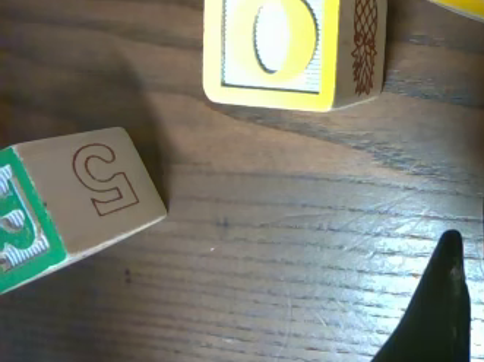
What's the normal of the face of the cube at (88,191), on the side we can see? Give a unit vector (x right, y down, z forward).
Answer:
(0.71, -0.36, -0.60)
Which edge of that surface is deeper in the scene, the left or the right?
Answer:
Right
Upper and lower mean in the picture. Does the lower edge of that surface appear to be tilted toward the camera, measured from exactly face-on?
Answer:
Yes
